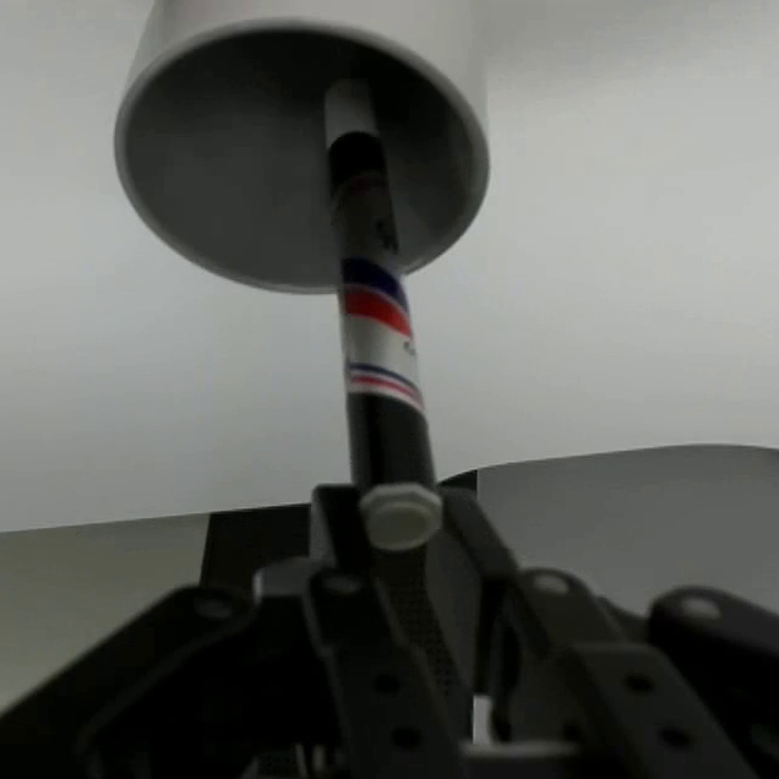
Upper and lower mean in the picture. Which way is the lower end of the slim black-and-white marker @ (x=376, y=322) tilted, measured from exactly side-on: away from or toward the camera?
Toward the camera.
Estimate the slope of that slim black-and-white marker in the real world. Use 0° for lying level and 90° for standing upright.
77°.
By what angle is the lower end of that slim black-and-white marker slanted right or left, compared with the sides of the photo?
Right by 7°.
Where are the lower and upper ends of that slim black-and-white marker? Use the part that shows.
(x=406, y=550) and (x=345, y=80)
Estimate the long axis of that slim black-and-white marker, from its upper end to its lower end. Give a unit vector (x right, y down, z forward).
x=0.10, y=0.77, z=-0.63
